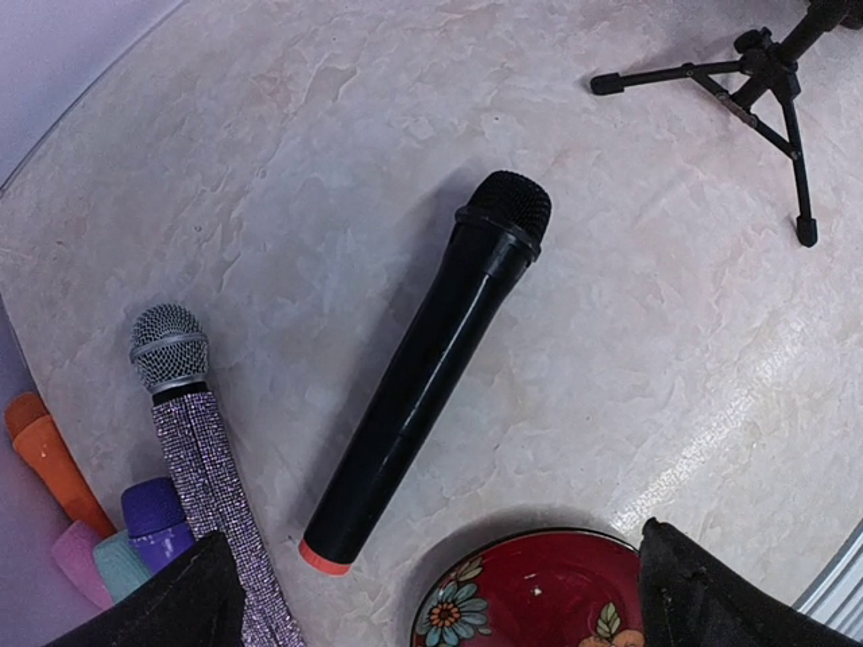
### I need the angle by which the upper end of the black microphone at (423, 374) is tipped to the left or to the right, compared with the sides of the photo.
right by 28°

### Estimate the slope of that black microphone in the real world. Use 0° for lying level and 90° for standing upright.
5°

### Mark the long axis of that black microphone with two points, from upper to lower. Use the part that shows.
(525, 177) and (319, 569)

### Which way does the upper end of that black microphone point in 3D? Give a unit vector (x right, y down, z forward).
x=0.46, y=-0.89, z=-0.02

